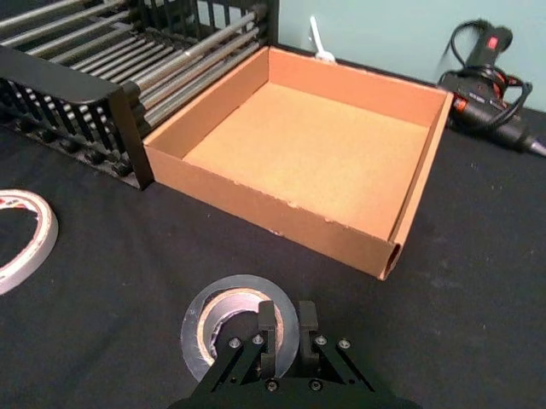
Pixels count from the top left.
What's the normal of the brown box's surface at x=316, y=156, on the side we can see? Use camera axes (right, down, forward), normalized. (0.01, -0.68, -0.74)
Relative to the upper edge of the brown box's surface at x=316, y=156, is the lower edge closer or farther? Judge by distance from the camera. Closer
